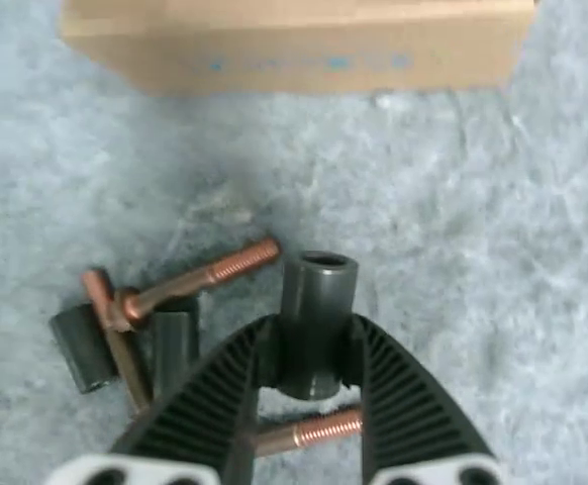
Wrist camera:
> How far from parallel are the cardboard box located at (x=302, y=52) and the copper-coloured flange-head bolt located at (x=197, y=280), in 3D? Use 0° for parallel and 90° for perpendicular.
24°.
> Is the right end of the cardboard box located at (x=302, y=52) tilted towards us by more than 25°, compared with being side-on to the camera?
No.
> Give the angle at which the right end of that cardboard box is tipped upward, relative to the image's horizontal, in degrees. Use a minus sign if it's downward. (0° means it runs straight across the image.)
0
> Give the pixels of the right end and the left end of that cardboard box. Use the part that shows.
(x=528, y=50) and (x=65, y=53)
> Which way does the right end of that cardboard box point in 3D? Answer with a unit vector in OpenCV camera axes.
[0.97, 0.05, -0.23]
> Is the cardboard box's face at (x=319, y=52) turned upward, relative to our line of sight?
No.
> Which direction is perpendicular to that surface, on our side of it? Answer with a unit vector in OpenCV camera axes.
[-0.06, 1.00, -0.08]
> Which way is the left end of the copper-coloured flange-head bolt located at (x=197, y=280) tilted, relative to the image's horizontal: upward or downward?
Down.
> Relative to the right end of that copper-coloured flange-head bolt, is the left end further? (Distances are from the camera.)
Yes.
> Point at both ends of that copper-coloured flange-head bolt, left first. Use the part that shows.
(x=105, y=316) and (x=279, y=248)
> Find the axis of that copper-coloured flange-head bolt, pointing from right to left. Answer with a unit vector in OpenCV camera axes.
[-0.92, 0.36, 0.17]
